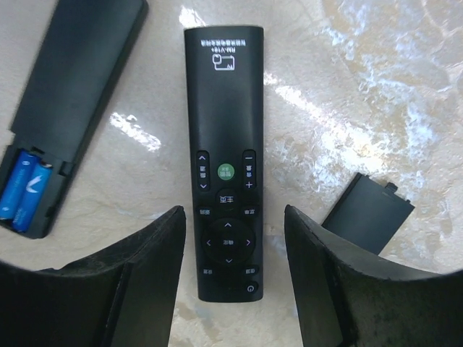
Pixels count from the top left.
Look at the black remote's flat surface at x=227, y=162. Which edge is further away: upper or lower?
the lower edge
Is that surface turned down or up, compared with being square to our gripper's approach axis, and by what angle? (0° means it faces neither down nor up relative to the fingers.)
37° up
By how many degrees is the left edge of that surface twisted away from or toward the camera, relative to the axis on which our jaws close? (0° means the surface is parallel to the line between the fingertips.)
1° away from the camera
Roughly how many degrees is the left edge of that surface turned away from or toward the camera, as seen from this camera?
3° away from the camera
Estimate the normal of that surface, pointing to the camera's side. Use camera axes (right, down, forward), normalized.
[-0.05, 0.21, -0.98]
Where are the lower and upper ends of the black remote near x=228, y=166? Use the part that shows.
x=231, y=302 and x=224, y=26
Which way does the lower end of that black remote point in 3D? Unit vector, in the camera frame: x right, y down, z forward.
[0.02, 0.98, 0.20]
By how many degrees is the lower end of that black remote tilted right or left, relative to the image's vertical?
1° right
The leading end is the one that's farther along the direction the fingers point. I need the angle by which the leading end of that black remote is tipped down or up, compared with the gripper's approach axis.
52° up
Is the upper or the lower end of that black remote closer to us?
the upper end
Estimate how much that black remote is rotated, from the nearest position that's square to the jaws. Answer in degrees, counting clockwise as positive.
-1
